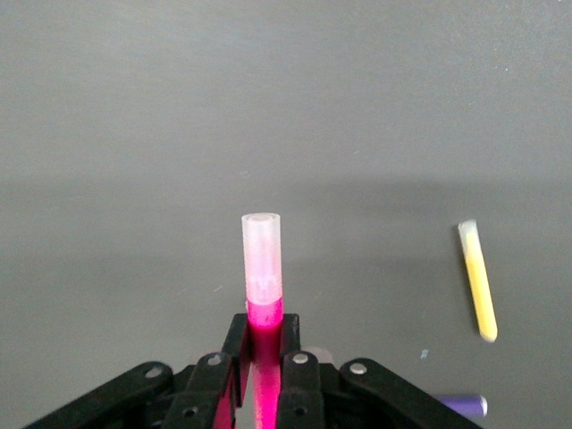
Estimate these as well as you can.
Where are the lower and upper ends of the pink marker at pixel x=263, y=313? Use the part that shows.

x=267, y=428 and x=260, y=213

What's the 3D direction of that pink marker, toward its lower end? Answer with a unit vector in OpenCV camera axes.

[0.02, 0.98, 0.18]

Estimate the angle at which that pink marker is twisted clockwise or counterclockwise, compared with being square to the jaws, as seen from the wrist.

0°

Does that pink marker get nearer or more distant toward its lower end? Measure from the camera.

More distant

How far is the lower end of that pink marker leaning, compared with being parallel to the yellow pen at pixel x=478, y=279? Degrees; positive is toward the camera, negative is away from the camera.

1

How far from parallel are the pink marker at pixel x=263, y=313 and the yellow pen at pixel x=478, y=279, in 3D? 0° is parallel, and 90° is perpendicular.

19°

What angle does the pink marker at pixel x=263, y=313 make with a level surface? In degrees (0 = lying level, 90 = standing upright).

8°

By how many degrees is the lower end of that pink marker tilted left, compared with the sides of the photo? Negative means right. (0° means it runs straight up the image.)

-2

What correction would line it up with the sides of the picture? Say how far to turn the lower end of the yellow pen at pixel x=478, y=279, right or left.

Turn it left by 12°

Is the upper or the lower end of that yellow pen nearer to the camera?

The upper end

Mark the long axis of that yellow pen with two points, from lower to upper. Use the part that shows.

x=491, y=341 and x=466, y=220

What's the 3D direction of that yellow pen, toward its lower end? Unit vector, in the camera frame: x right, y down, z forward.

[0.33, 0.91, 0.25]

